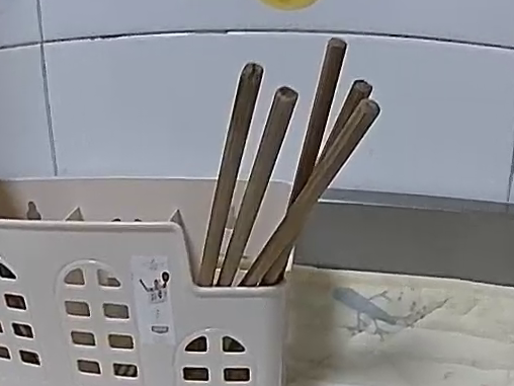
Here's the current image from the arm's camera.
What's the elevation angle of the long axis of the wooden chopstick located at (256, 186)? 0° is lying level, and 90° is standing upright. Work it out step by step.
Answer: Ends: lower (223, 286); upper (289, 87)
Axis, upper to lower (right, down, forward): x=-0.21, y=0.63, z=0.75
Up: x=0.00, y=-0.95, z=-0.32
Result: 56 degrees.
